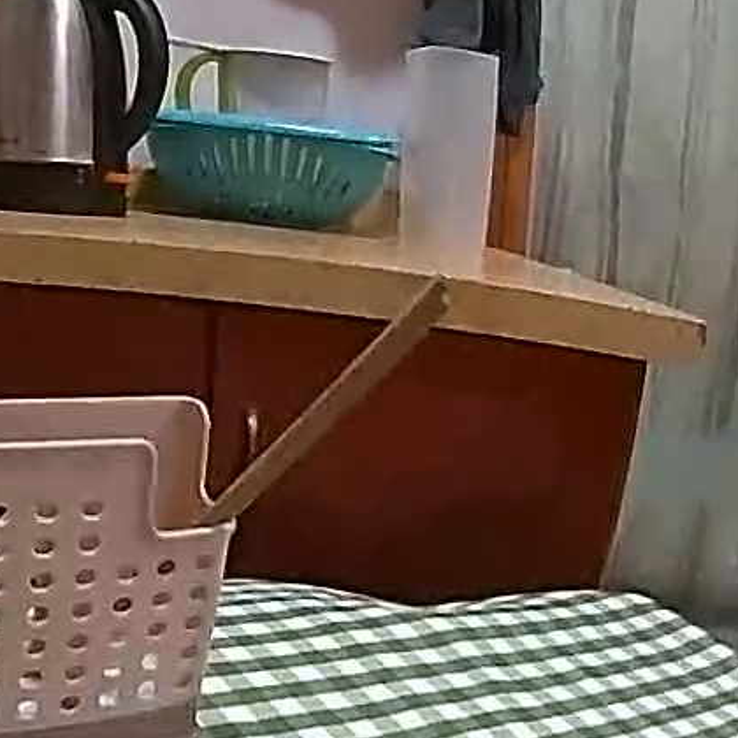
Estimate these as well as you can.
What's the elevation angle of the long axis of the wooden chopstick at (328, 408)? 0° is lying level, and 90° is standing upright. 53°
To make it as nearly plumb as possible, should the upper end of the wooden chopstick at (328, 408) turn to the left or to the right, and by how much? Turn it 36° to the left
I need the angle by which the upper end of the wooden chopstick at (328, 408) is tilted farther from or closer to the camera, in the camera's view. 18° closer to the camera
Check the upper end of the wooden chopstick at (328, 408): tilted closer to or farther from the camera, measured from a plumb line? Closer to the camera
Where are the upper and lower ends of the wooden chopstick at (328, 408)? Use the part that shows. (448, 285) and (205, 528)
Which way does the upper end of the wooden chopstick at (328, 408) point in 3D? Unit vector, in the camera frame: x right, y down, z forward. x=0.70, y=-0.68, z=-0.24
